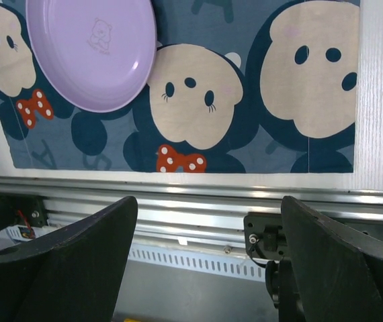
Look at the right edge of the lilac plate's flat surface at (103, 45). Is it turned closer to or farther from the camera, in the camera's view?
closer
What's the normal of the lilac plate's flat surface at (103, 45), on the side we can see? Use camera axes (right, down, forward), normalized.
[-0.42, 0.33, -0.84]
